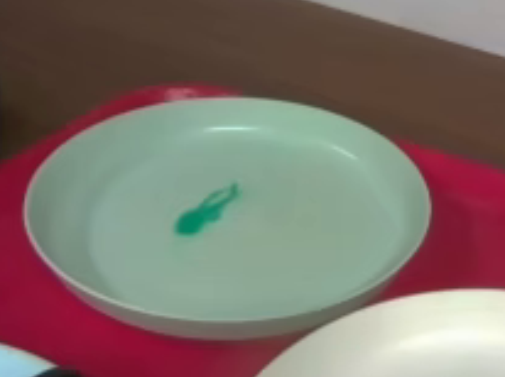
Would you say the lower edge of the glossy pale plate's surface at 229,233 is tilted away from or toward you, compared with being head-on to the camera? toward me
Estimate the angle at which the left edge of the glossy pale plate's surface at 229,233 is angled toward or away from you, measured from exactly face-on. 0°
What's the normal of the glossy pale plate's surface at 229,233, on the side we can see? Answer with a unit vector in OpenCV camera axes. x=0.02, y=-0.81, z=-0.59
